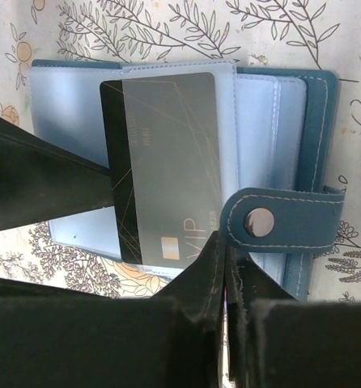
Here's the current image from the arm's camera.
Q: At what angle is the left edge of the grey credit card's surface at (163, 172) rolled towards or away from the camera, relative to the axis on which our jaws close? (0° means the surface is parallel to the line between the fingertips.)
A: 18° away from the camera
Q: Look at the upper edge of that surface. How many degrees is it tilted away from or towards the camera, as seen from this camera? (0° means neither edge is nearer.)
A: 14° towards the camera
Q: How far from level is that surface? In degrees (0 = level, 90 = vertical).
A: 10°
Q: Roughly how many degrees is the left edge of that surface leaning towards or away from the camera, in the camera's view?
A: 29° away from the camera
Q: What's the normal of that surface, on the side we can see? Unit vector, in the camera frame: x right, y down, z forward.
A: [-0.43, 0.27, -0.86]
